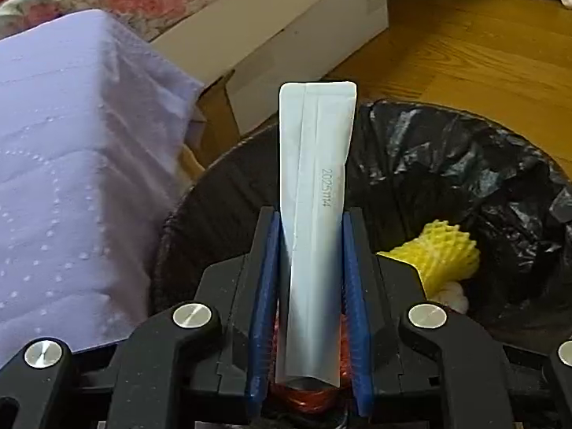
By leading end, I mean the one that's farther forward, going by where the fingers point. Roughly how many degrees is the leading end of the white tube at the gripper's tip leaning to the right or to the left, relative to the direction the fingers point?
1° right
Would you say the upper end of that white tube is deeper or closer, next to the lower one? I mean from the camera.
Deeper
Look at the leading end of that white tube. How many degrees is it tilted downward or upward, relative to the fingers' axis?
33° up
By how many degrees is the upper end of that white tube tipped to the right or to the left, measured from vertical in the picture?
1° right
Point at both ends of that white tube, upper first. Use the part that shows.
(314, 82) and (308, 390)
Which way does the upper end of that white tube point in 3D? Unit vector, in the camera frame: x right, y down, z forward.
(0.05, -0.87, 0.49)
